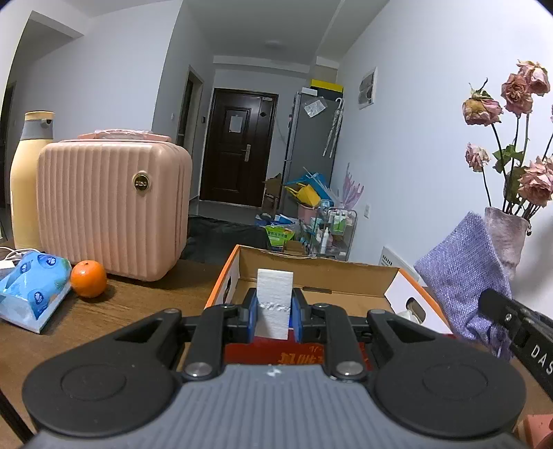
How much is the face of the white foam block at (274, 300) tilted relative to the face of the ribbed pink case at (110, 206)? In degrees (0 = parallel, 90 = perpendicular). 25 degrees
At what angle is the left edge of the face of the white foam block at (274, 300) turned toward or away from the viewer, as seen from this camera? 5 degrees away from the viewer
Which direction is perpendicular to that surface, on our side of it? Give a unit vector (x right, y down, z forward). (-0.07, -0.13, -0.99)
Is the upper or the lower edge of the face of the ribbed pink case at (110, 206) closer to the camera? the upper edge
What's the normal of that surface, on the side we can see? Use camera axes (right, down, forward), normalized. (0.08, 0.26, -0.96)
